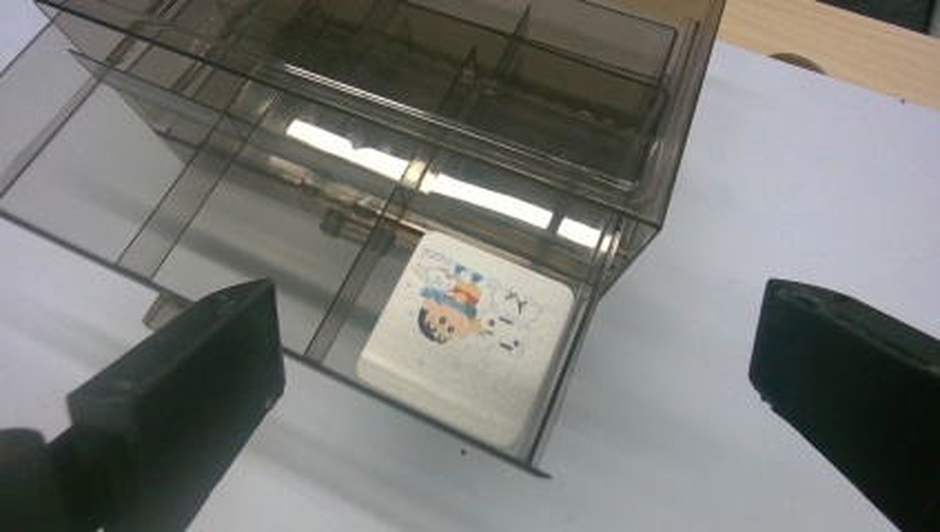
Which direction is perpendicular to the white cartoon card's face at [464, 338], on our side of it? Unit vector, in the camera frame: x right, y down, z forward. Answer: x=0.00, y=-0.40, z=-0.92
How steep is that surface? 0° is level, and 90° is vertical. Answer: 1 degree.
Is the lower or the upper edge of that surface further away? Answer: Upper.
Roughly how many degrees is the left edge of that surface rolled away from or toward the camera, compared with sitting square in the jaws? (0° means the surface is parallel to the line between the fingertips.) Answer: Away by 1 degree.
